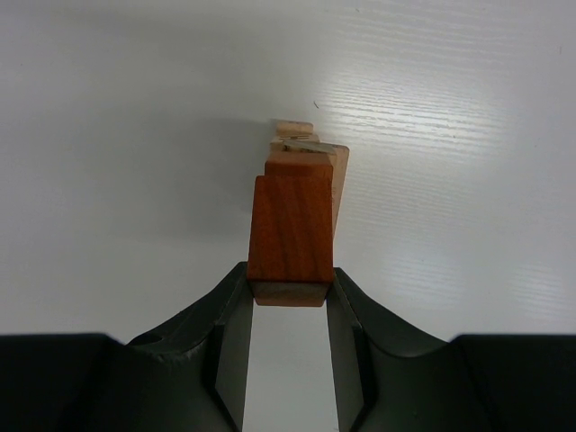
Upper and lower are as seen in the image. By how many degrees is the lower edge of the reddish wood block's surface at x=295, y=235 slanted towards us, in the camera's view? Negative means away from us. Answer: 21
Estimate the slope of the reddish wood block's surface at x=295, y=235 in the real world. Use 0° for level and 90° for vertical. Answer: 44°
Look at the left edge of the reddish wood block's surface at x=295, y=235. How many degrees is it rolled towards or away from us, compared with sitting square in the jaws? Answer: 3° towards
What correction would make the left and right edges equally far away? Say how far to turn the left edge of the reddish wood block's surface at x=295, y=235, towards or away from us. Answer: turn it 4° away from us
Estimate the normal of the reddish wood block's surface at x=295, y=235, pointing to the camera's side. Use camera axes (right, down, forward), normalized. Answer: (0.04, -0.41, -0.91)
